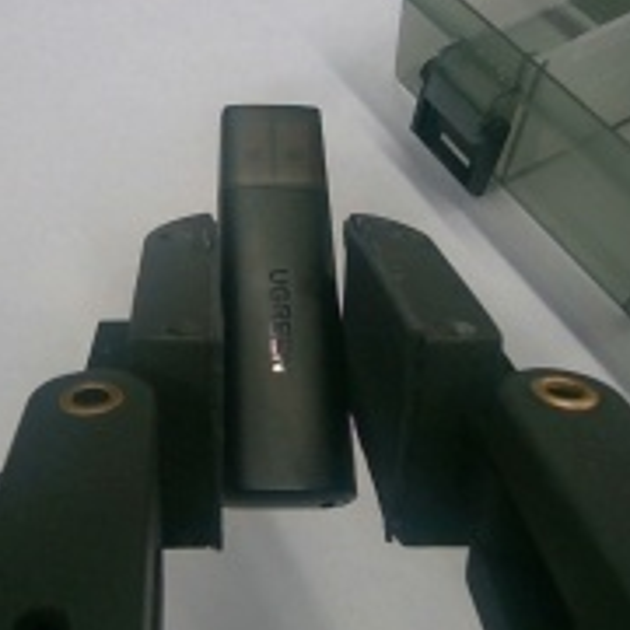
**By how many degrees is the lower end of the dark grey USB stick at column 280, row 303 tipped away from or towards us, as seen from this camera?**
33 deg towards

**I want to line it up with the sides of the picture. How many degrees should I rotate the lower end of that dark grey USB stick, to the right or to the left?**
turn it 6 deg left

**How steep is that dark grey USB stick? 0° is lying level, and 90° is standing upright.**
0 deg

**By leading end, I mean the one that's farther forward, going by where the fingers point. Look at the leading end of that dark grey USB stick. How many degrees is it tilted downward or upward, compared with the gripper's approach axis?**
40 deg up

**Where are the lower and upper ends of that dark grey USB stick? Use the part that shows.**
column 300, row 504 and column 259, row 104

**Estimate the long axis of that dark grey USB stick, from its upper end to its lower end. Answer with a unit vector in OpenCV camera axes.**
x=0.11, y=0.86, z=-0.49

